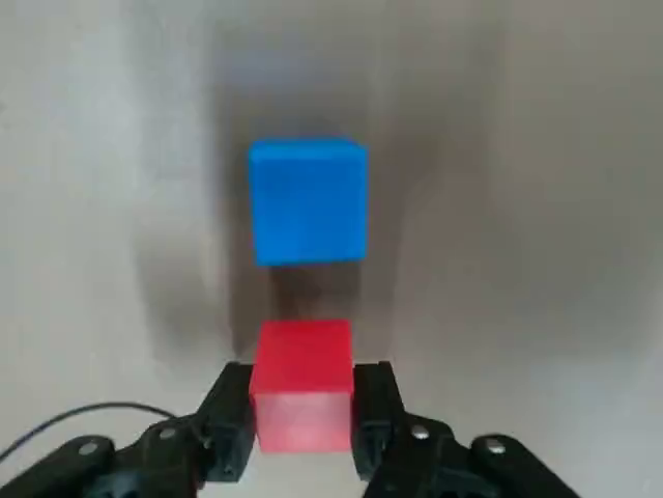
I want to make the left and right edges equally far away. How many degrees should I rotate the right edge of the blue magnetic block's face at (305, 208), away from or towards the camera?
Turn it 3 degrees towards the camera
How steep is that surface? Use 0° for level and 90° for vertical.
1 degree
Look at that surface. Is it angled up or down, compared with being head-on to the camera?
Down
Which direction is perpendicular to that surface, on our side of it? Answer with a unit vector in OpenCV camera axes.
[0.11, 0.33, -0.94]
